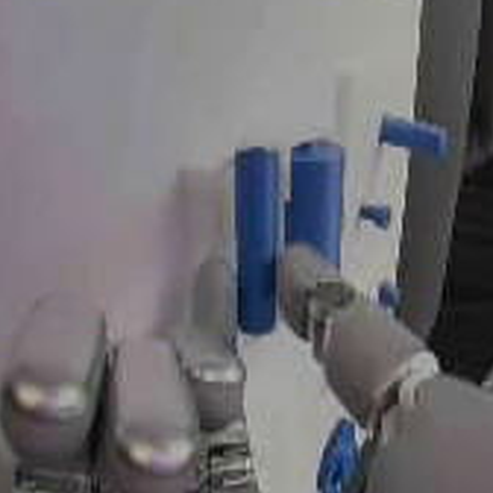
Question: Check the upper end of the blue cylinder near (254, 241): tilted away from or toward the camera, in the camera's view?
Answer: Toward.

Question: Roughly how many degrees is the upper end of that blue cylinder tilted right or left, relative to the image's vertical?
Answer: Right by 1 deg.

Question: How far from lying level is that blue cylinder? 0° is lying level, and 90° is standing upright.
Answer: 4 deg.

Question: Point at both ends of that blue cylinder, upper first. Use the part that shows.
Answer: (256, 148) and (253, 333)

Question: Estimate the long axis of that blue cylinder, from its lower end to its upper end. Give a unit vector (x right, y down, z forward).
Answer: (0.01, -0.98, -0.22)

